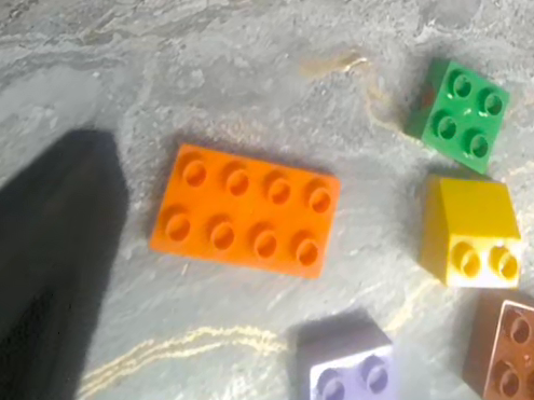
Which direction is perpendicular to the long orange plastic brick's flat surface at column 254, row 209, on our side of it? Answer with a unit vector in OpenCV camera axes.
[0.13, 0.21, -0.97]
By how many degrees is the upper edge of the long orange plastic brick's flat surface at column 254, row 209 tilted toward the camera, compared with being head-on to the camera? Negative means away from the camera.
12
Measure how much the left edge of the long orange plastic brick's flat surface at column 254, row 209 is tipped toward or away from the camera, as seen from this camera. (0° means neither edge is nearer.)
toward by 7°
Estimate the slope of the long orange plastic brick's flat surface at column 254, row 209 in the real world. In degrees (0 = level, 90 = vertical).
4°
